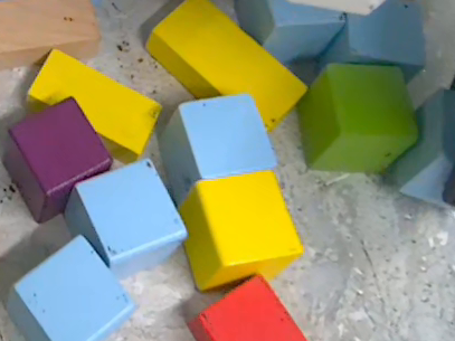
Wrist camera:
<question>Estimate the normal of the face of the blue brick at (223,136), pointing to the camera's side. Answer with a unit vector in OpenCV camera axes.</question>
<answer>[0.32, -0.39, -0.86]</answer>
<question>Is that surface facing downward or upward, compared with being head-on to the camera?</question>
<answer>up</answer>
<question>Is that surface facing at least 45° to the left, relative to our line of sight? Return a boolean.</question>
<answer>false</answer>
